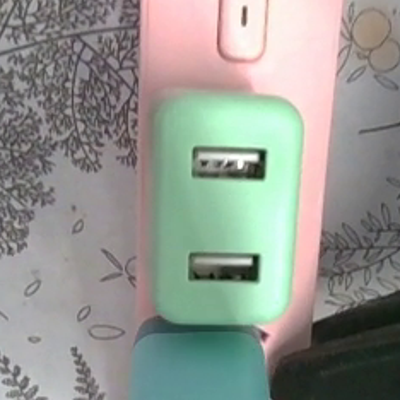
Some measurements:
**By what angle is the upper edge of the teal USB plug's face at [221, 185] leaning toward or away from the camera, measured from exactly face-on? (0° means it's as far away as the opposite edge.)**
toward the camera by 5 degrees

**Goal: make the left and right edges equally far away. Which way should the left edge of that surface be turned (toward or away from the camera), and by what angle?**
turn it away from the camera by 4 degrees

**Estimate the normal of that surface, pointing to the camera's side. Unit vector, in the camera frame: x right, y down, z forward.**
x=0.05, y=0.11, z=-0.99

